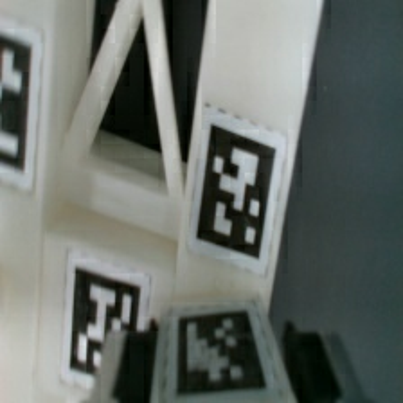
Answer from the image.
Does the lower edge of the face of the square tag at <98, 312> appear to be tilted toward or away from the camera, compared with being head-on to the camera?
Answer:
away from the camera
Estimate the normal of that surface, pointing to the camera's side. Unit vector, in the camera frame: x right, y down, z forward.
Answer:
x=0.03, y=0.26, z=-0.96
